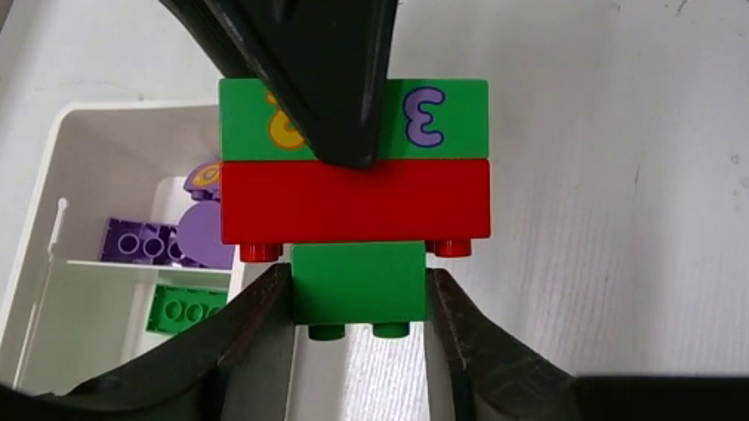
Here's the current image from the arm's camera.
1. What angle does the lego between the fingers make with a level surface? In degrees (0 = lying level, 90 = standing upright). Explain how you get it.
Ends: right (489, 202); left (222, 205)
Axis, left to right (right, down, forward): x=1.00, y=-0.01, z=0.09
Up: x=-0.28, y=-0.28, z=-0.92
Result: 21 degrees.
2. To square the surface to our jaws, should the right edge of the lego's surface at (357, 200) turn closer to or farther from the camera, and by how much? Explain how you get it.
Normal (right, down, forward): x=0.09, y=0.00, z=-1.00
Line between the fingertips: x=1.00, y=0.00, z=-0.02
Result: Turn it 7 degrees closer to the camera.
